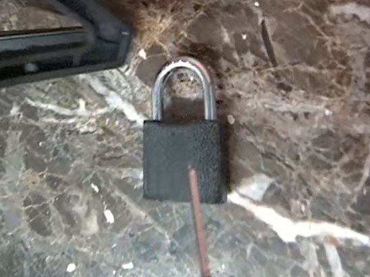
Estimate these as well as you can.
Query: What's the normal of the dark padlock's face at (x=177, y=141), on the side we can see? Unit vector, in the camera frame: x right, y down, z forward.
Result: x=-0.43, y=0.15, z=-0.89
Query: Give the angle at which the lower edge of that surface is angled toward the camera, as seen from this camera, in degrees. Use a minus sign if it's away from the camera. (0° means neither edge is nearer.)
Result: -10
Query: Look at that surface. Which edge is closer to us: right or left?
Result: right
